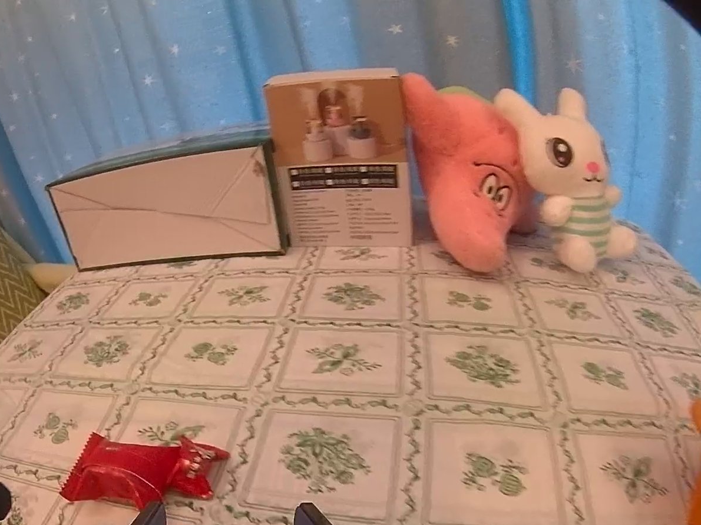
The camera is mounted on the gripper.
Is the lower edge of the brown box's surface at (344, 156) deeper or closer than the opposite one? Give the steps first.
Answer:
Normal (right, down, forward): (-0.07, 0.42, -0.90)
Result: deeper
